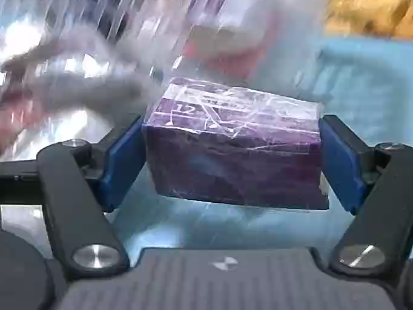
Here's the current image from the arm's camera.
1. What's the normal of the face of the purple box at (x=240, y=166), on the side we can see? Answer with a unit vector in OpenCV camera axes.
(-0.19, 0.52, -0.83)
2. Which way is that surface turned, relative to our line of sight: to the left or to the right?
to the left
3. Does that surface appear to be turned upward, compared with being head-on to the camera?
nope
